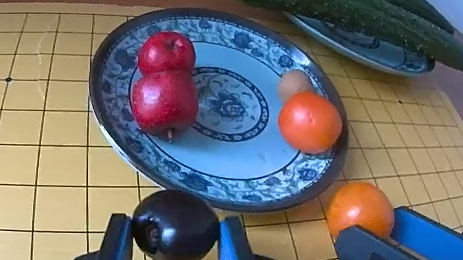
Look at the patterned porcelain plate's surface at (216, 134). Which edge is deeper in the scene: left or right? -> right
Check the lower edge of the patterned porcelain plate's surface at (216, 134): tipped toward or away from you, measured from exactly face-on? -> toward
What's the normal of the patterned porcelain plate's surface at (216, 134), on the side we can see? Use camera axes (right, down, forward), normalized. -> (0.34, -0.60, -0.72)
